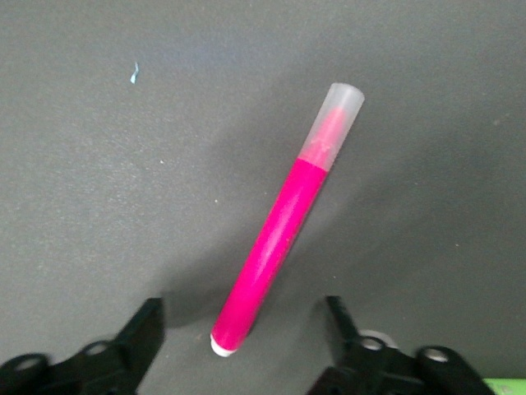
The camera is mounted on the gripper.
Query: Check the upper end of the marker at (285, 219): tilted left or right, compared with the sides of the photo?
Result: right
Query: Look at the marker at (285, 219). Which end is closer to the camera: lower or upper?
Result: the upper end
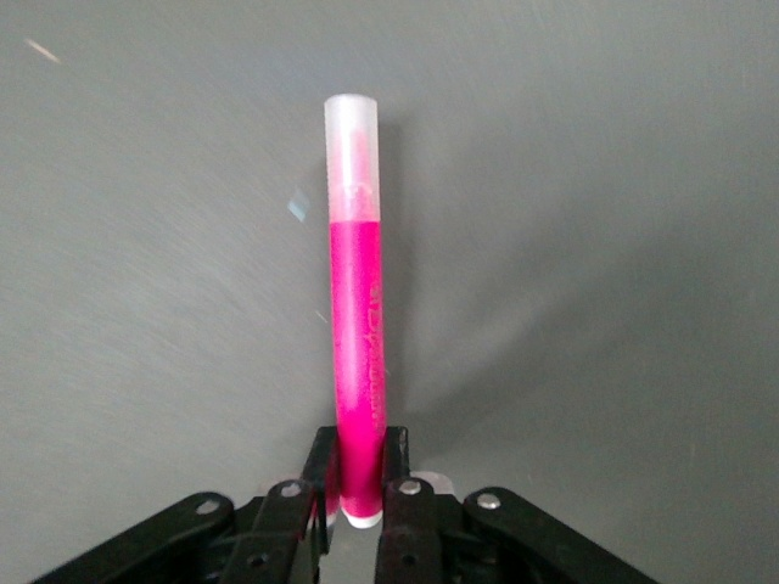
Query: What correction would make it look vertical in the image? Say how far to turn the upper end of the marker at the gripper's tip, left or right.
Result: turn it 2 deg right
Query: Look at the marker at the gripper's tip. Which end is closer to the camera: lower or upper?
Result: the upper end
